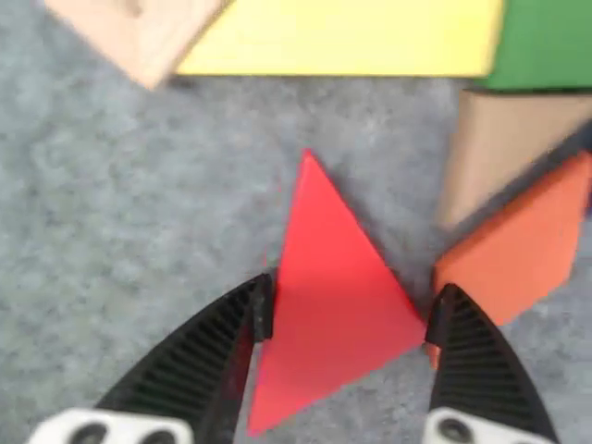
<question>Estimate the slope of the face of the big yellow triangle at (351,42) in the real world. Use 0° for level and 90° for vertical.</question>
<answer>2°</answer>
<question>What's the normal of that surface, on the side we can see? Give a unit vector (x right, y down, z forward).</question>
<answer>x=0.02, y=0.45, z=-0.89</answer>
